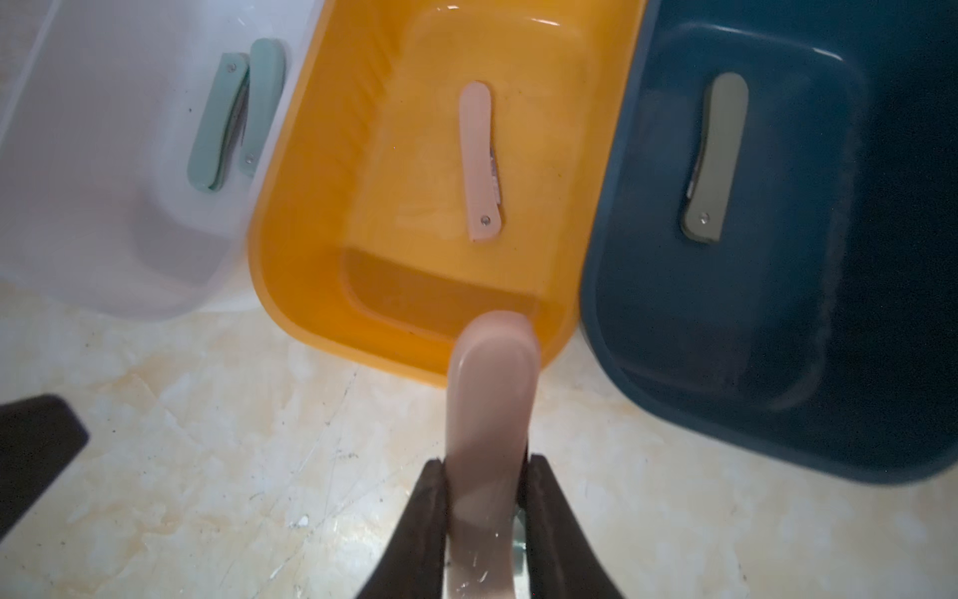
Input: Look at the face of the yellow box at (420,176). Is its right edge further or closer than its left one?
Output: closer
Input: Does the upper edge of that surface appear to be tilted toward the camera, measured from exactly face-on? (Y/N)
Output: N
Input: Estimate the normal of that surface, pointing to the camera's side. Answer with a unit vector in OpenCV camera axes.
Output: [-0.08, -0.12, -0.99]
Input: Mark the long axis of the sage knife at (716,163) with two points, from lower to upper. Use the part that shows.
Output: (701,242) and (733,71)
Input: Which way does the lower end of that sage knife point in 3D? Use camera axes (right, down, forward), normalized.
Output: [-0.27, 0.96, -0.10]
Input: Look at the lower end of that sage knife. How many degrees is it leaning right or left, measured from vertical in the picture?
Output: 11° left
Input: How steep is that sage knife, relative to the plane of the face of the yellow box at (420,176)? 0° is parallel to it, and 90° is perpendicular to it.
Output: 0°
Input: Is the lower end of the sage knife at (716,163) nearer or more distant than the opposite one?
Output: nearer
